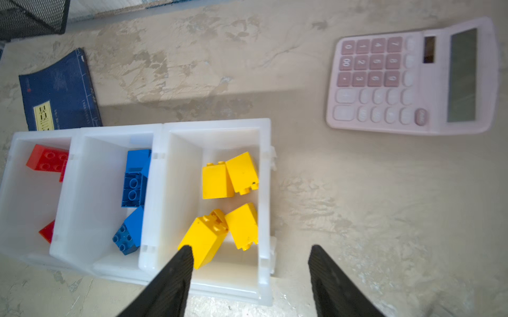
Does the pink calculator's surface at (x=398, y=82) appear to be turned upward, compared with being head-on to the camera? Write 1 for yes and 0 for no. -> 1
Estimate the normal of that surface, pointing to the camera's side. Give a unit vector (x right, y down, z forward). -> (-0.33, -0.19, -0.93)
